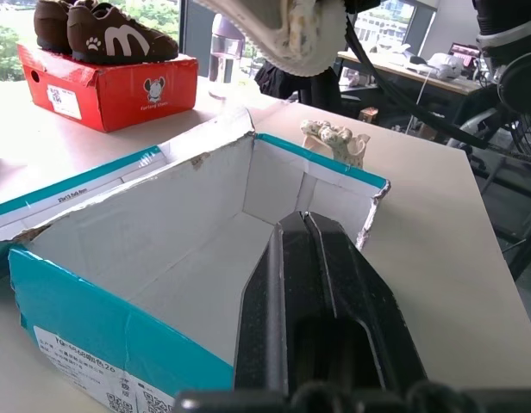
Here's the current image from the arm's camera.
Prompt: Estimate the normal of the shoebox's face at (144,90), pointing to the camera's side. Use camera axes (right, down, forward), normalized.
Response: [0.87, 0.33, -0.37]

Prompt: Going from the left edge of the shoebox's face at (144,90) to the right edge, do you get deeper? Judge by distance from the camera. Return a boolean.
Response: true

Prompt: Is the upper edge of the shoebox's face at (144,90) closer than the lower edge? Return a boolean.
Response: true

